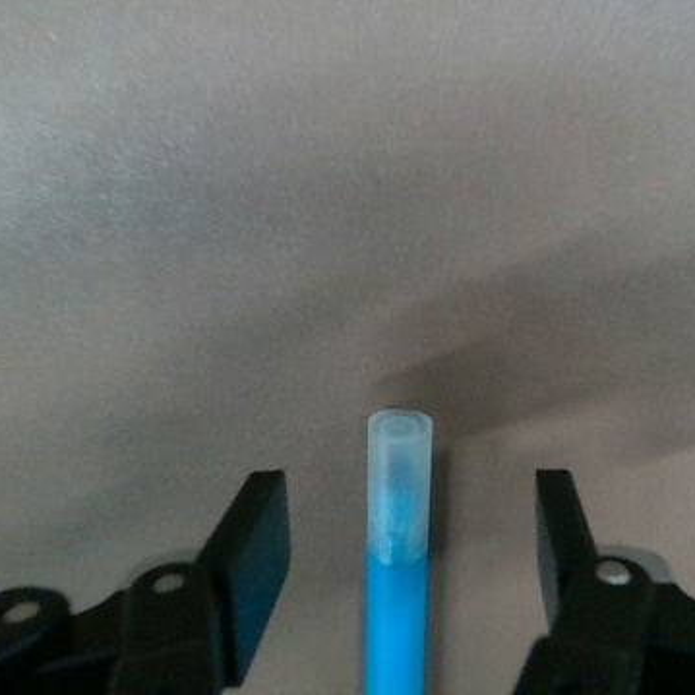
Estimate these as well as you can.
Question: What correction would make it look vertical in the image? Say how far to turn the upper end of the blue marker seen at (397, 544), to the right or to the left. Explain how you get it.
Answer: Ends: upper (401, 411); lower (393, 694)
Result: Turn it 2° to the left

